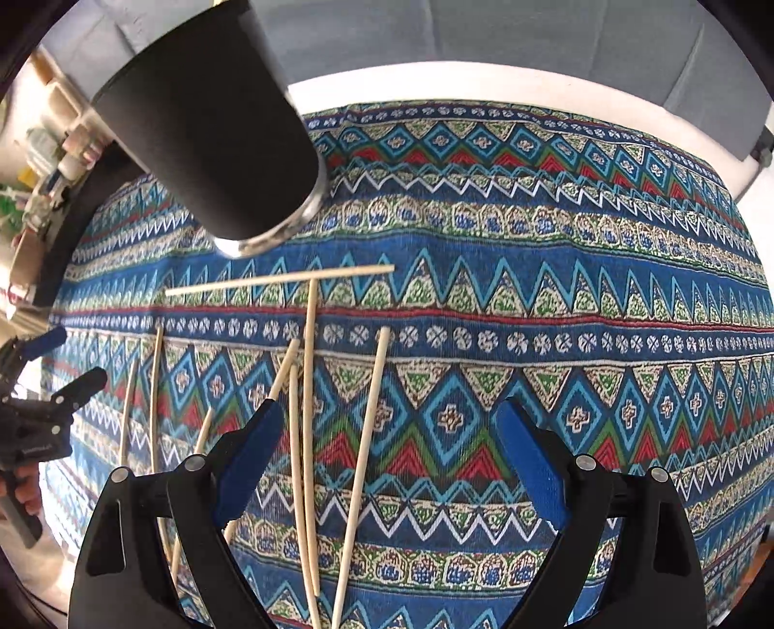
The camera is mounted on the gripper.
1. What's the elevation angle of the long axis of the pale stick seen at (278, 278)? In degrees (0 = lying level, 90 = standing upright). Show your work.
Ends: right (394, 268); left (165, 294)
Axis, left to right (right, down, forward): x=0.99, y=-0.04, z=-0.16
Up: x=-0.16, y=-0.35, z=-0.93
Result: 0 deg.
